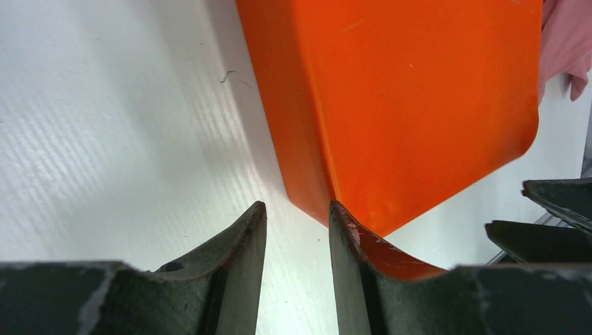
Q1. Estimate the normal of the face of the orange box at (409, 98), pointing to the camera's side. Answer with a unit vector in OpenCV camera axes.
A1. x=0.46, y=0.23, z=-0.86

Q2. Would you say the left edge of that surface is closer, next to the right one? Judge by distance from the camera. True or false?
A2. true

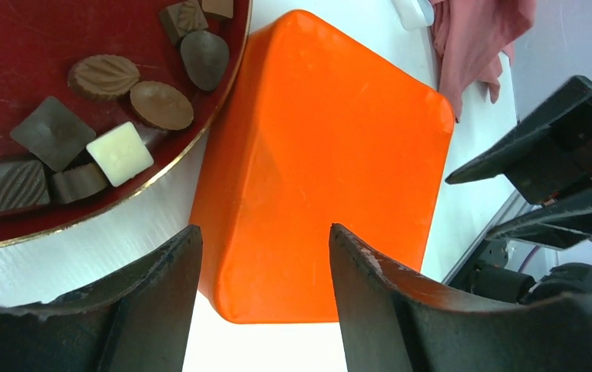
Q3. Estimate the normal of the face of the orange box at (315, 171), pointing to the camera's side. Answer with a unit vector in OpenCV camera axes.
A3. x=0.60, y=0.10, z=-0.79

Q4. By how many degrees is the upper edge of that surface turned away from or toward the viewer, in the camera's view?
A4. 5° toward the viewer

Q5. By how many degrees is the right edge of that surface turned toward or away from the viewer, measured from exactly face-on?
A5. 40° away from the viewer

